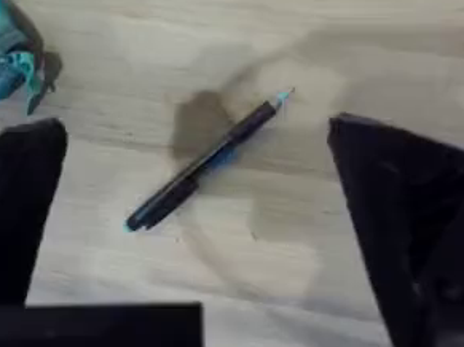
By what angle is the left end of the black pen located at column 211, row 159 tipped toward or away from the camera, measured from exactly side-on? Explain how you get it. Ends: left column 130, row 231; right column 291, row 88
Axis, right to left (right, down, forward): (-0.74, 0.65, 0.15)
Result: 10° away from the camera
